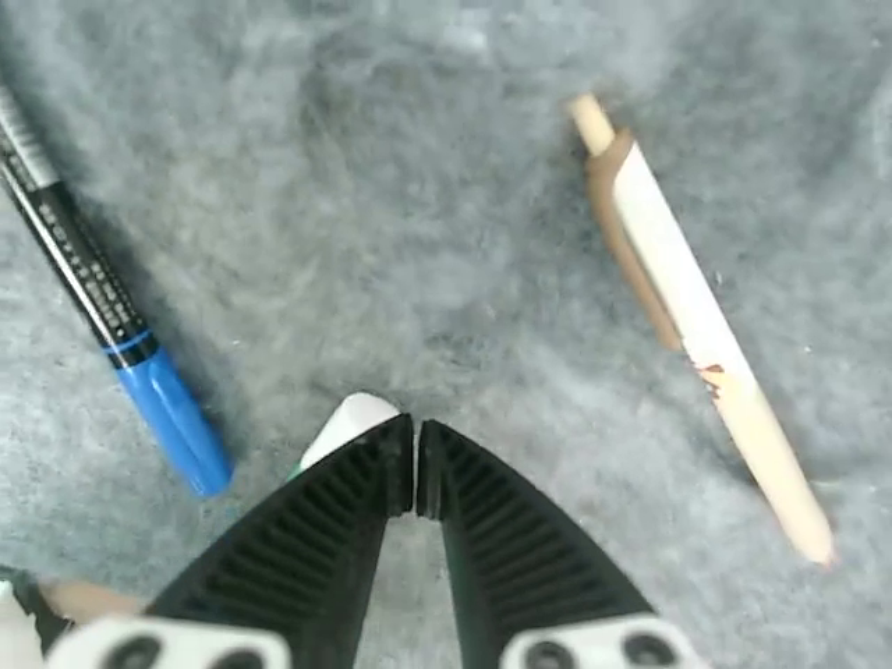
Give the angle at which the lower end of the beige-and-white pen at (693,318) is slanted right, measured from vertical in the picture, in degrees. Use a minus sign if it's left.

29

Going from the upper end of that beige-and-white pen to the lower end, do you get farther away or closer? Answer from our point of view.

farther away

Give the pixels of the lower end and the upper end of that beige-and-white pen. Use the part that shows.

(828,563) and (572,100)

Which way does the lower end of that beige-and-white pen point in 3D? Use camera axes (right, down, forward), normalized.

(0.57, 0.73, 0.39)

